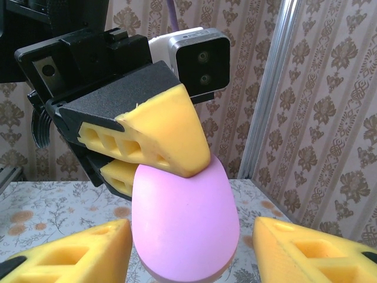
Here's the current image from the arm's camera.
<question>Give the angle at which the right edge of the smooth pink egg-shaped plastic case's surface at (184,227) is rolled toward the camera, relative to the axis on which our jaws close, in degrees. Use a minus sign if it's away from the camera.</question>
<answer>-4</answer>
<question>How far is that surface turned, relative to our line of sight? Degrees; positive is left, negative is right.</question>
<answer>-2</answer>
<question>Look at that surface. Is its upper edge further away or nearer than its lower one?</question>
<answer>further away</answer>
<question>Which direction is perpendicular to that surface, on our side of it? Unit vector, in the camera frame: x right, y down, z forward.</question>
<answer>(0.05, -0.64, -0.77)</answer>
